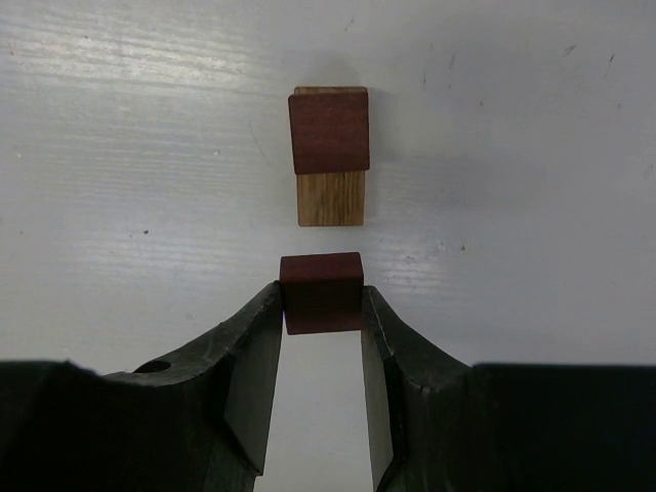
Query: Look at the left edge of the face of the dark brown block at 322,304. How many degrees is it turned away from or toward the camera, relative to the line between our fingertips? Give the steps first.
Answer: Normal (right, down, forward): [0.02, 0.53, -0.85]
Line between the fingertips: [1.00, 0.00, -0.03]
Result: 3 deg toward.
